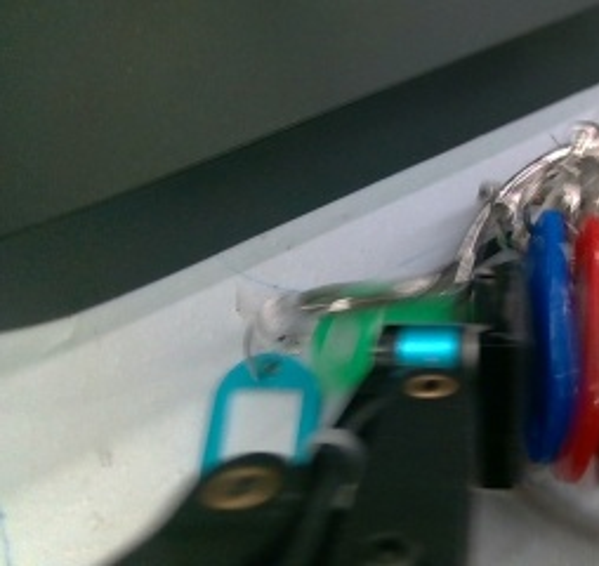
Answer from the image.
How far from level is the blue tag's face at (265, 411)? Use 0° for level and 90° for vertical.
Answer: 0°
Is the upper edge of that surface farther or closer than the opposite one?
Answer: farther
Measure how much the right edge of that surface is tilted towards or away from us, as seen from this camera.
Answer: 21° towards
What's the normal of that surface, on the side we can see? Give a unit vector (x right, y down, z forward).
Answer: [-0.30, -0.38, -0.88]
